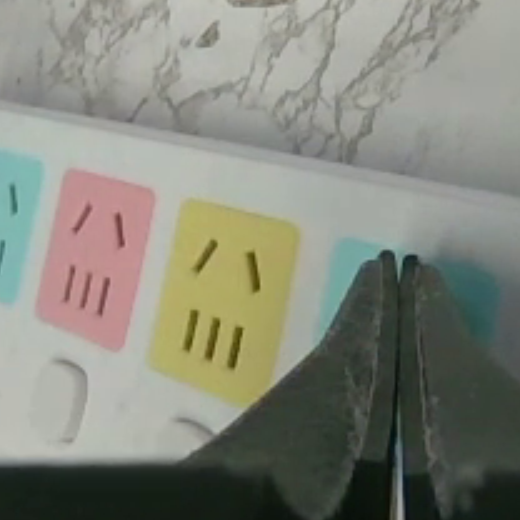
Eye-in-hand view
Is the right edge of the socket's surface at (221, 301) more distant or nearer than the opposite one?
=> Nearer
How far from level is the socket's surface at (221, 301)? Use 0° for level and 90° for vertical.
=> 0°
